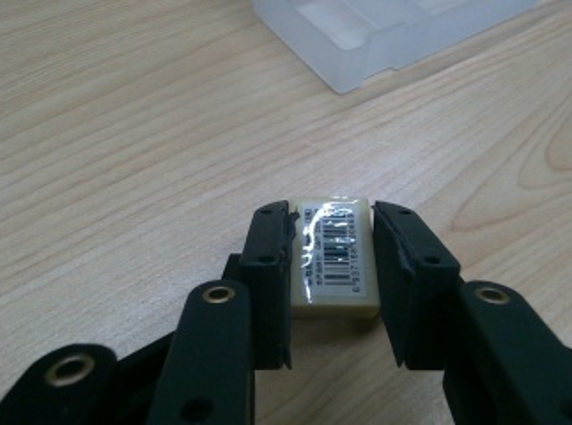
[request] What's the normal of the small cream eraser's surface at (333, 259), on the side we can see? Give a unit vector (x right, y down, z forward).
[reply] x=0.02, y=-0.57, z=-0.82
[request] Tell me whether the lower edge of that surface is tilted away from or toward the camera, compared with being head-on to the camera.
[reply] Toward
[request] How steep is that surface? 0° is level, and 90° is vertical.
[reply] 5°
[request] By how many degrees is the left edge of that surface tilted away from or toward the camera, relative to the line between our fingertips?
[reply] 2° toward
